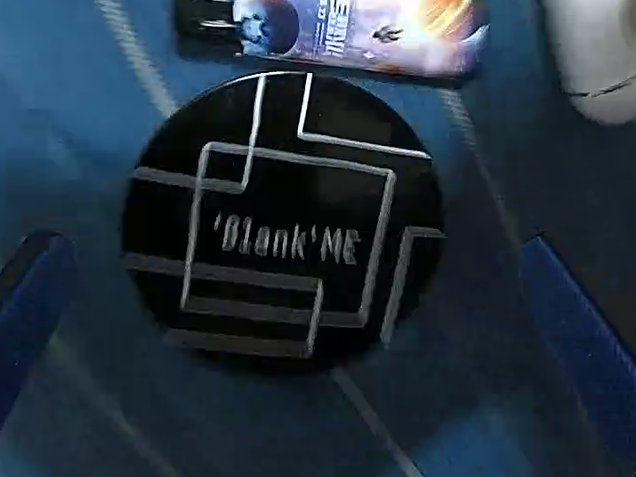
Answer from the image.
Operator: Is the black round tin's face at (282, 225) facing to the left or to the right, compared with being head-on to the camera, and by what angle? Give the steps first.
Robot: Normal (right, down, forward): x=0.18, y=0.37, z=-0.91
Result: right by 7 degrees
